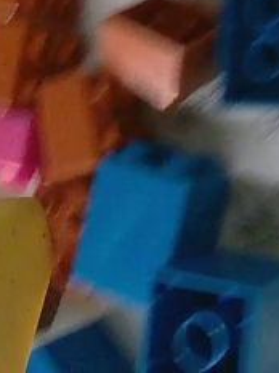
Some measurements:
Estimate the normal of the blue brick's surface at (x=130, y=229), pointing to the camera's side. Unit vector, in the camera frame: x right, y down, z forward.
(-0.54, 0.07, -0.84)
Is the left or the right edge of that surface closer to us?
the right edge
